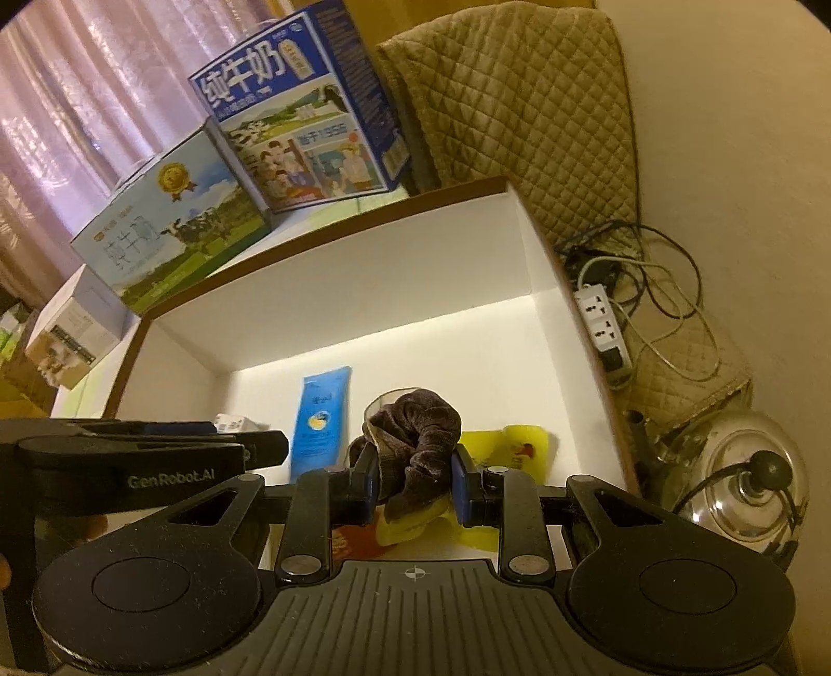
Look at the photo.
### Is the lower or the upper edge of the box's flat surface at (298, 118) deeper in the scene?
the lower edge

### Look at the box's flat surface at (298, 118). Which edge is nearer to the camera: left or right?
the right edge

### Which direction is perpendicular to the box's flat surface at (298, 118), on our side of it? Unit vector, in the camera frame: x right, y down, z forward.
(-0.26, 0.80, -0.54)

